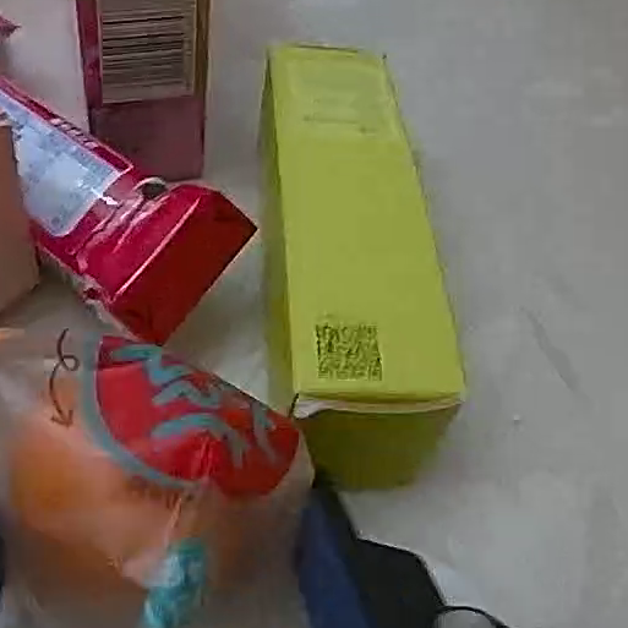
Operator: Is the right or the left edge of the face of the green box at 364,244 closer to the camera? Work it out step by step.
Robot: Normal (right, down, forward): [0.15, -0.61, -0.78]
Result: Left
